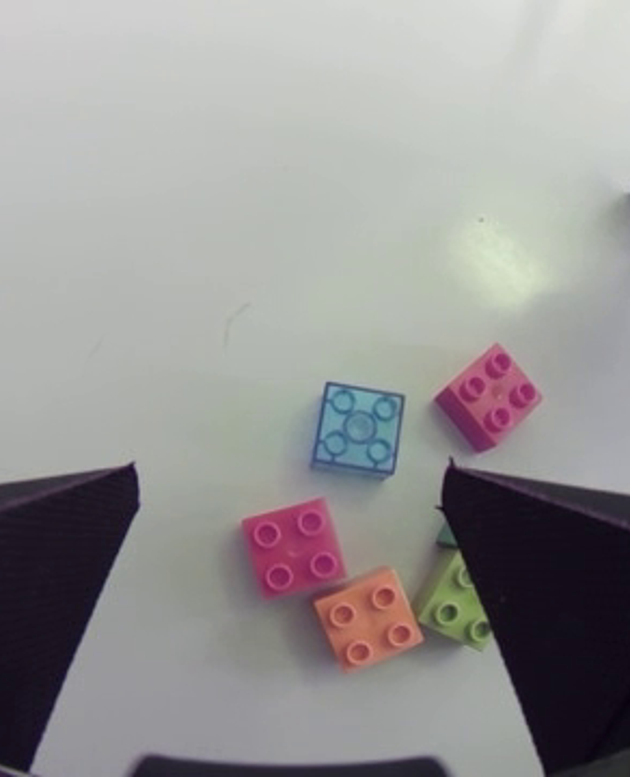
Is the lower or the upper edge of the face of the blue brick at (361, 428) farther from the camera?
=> Upper.
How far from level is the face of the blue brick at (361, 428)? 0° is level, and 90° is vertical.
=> 2 deg.
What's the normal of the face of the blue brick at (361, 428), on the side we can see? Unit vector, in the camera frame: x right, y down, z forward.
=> x=0.06, y=-0.30, z=-0.95
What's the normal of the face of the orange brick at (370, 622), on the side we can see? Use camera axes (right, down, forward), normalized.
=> x=0.07, y=-0.25, z=-0.97
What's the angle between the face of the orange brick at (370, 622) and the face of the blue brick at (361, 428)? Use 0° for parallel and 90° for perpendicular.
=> 3 deg.
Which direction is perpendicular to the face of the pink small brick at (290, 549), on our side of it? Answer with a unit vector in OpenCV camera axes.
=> x=0.03, y=-0.29, z=-0.96
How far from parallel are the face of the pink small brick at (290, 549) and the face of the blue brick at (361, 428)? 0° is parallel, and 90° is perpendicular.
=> 2 deg.
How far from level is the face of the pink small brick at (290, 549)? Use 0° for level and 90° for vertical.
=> 2 deg.
